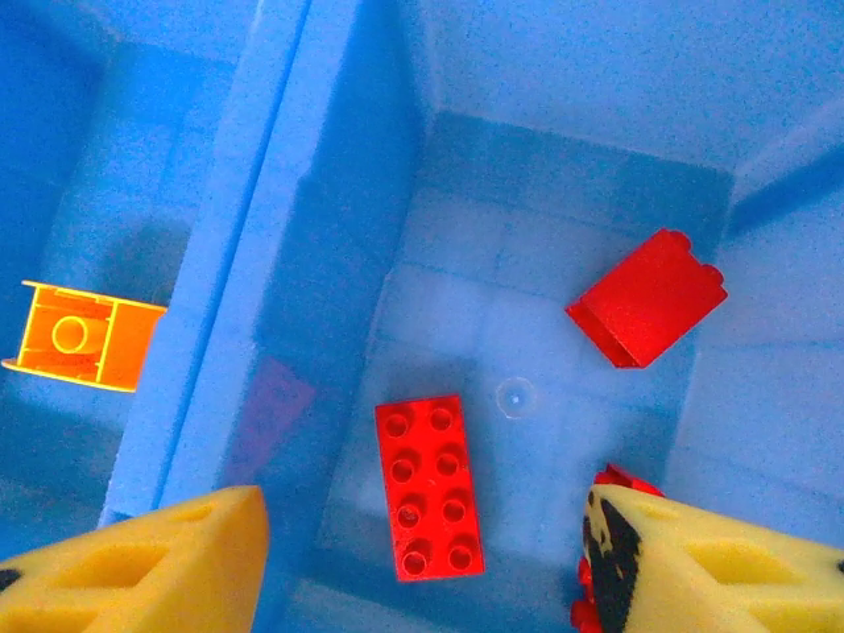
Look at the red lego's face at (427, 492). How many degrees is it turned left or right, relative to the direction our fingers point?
left by 4°
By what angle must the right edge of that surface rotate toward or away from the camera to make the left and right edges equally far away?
turn it away from the camera by 3°
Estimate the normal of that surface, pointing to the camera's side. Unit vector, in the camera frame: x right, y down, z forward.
(-0.06, -0.12, -0.99)
